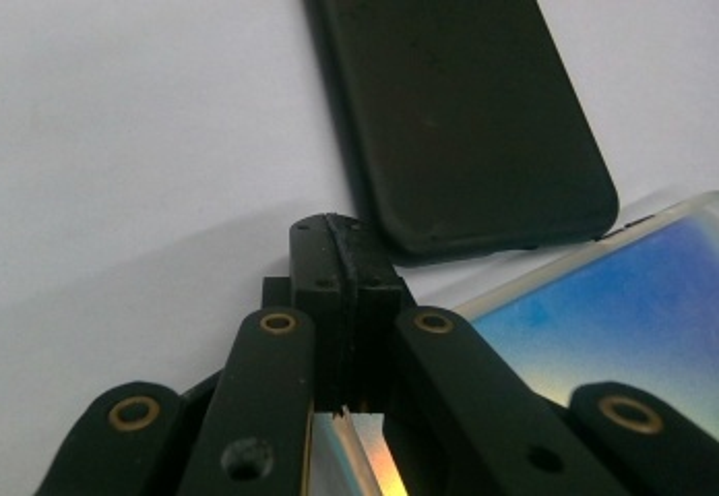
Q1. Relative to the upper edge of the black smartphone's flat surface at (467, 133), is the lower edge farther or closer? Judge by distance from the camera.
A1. closer

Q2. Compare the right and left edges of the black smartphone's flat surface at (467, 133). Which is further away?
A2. right

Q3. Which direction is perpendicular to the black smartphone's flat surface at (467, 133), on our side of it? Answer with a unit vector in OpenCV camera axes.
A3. x=0.34, y=-0.29, z=-0.90

